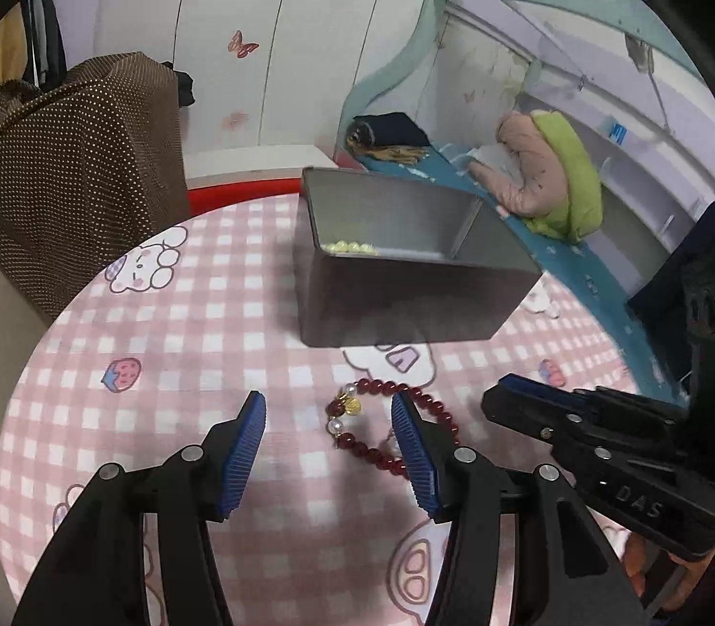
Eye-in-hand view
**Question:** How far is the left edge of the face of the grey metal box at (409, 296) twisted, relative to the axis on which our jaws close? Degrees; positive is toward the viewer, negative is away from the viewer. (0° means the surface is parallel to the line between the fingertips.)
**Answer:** 7

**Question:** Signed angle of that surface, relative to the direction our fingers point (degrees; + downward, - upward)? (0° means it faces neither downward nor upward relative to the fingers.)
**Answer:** 38

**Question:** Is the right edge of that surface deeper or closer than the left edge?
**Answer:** Deeper.

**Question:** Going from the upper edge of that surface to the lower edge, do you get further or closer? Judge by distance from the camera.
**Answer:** Further.

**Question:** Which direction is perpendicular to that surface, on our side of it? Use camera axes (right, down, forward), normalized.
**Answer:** (0.19, 0.77, -0.61)

